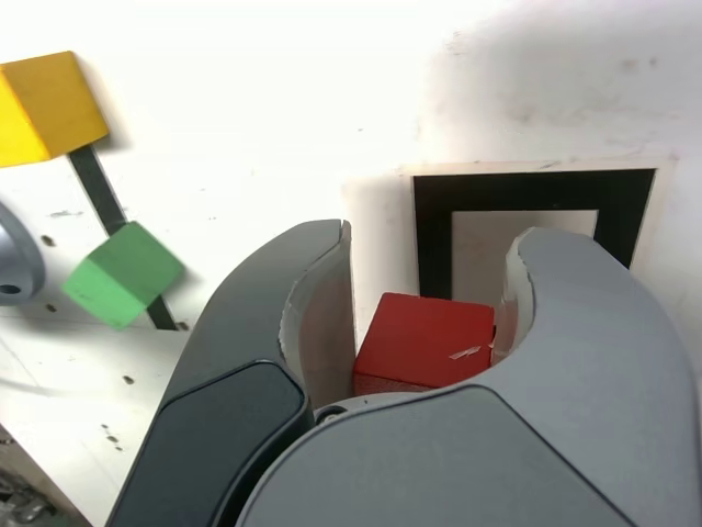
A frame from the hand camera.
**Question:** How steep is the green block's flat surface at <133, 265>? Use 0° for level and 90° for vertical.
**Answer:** 89°.

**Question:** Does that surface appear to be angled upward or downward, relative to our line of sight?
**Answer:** Up.

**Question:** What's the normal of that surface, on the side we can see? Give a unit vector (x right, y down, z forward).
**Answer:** [0.73, -0.45, -0.51]

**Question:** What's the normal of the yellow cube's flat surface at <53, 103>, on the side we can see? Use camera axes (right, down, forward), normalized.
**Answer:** [0.95, -0.04, -0.30]

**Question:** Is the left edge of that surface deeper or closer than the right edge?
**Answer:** Closer.

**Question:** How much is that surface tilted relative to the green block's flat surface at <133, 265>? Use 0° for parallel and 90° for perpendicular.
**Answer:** 30°.

